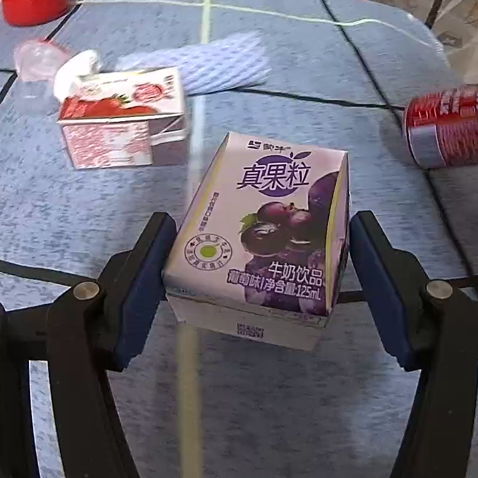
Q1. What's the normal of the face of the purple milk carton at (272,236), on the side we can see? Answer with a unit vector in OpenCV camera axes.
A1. (-0.02, -0.56, -0.83)

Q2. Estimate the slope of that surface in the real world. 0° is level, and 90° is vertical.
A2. 7°

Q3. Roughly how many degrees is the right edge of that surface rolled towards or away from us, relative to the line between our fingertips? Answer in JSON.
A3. {"direction": "away", "degrees": 1}

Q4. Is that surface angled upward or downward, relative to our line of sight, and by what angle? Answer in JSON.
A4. {"direction": "up", "degrees": 35}

